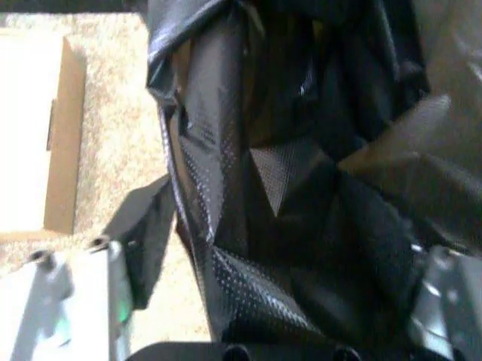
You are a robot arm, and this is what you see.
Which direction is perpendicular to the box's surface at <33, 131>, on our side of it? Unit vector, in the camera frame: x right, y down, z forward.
(0.21, -0.32, -0.92)
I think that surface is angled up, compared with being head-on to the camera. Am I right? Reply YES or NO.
YES
